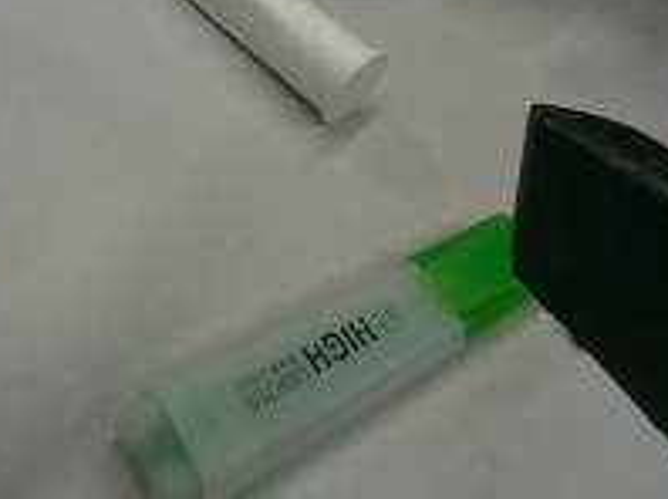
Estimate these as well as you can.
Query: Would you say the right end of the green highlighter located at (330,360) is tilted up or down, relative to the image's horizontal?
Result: up
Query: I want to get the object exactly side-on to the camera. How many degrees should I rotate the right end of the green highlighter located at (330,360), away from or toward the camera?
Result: turn it 36 degrees toward the camera
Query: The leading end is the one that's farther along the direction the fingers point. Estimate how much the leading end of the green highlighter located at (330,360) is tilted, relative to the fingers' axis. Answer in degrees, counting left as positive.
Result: -58
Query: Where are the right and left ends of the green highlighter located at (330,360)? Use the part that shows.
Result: (533,253) and (127,465)
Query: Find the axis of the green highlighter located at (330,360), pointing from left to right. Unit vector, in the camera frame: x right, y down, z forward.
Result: [0.73, -0.32, 0.60]
